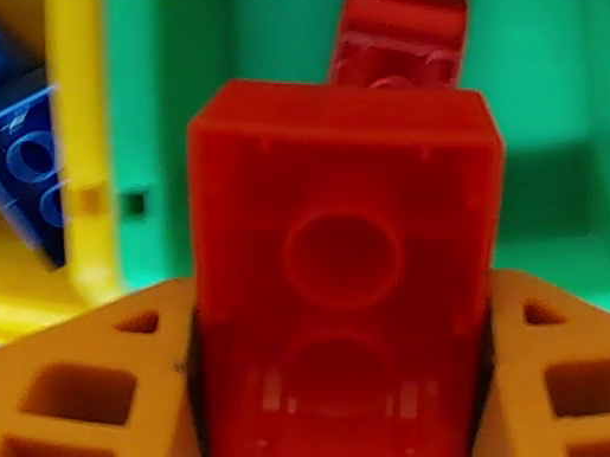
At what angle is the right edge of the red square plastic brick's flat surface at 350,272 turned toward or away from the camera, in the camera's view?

2 degrees toward.

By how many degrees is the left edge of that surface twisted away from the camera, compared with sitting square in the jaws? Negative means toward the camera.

4

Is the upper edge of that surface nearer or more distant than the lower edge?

Nearer.

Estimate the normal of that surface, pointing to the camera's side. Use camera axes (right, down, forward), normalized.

x=-0.10, y=0.31, z=-0.95

